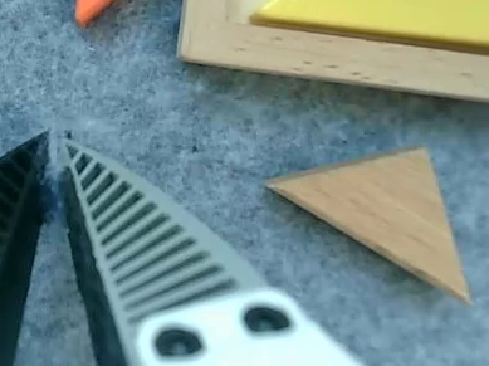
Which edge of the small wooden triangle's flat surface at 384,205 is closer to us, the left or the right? Left.
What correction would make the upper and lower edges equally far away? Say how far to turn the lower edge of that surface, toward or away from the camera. Turn it 7 deg toward the camera.
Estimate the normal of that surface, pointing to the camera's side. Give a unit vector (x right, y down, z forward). x=0.17, y=0.09, z=-0.98
